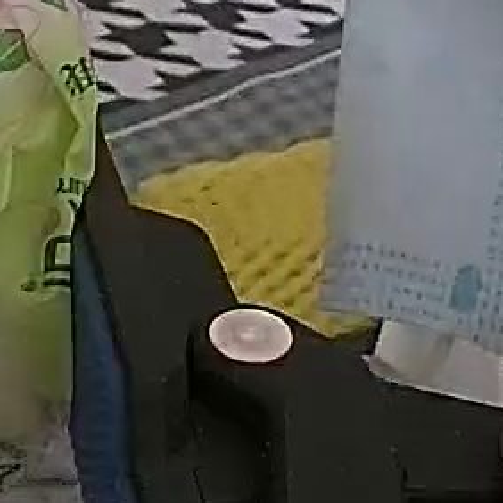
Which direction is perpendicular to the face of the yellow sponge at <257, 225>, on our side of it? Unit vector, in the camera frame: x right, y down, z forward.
(0.24, -0.66, -0.71)
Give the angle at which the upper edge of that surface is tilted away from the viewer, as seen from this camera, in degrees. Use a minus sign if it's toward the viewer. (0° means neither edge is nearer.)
44
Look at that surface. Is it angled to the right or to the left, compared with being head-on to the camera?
Right
